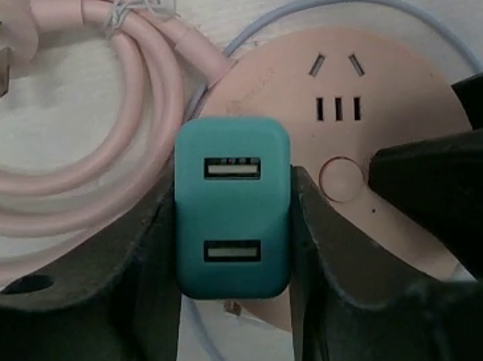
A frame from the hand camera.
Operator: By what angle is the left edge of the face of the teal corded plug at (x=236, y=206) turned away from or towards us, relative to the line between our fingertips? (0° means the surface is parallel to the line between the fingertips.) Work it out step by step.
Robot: Normal (right, down, forward): (-0.01, 0.13, -0.99)
Line between the fingertips: (1.00, 0.01, -0.04)
Result: towards us by 2°
